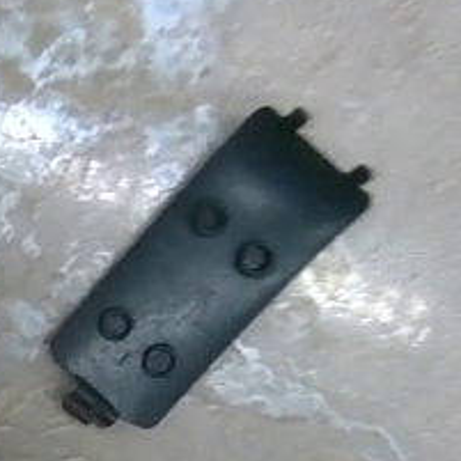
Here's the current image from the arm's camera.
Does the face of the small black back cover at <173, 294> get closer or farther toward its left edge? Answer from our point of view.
Closer
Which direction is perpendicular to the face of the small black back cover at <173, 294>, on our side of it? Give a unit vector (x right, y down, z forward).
x=0.27, y=-0.05, z=-0.96
